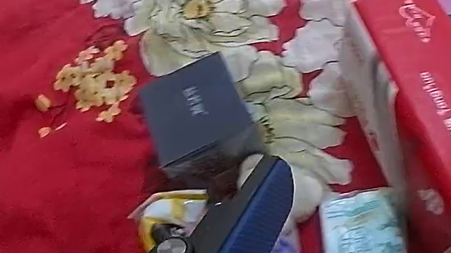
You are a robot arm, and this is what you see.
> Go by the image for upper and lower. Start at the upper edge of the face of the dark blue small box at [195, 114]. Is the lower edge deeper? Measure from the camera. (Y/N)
N
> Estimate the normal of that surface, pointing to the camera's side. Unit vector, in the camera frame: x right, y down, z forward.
(-0.26, -0.52, -0.82)
